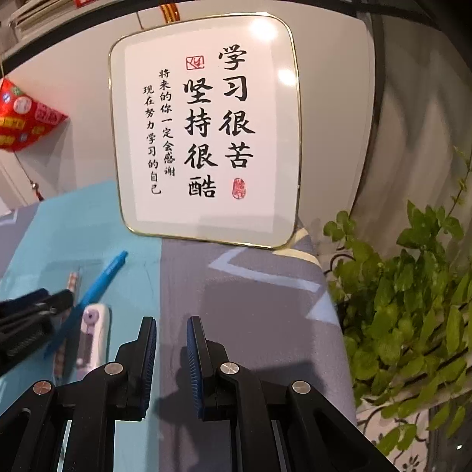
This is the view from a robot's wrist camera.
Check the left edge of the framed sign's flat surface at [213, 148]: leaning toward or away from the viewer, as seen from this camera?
Away
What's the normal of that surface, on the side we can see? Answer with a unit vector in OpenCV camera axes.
(-0.16, 0.34, -0.93)
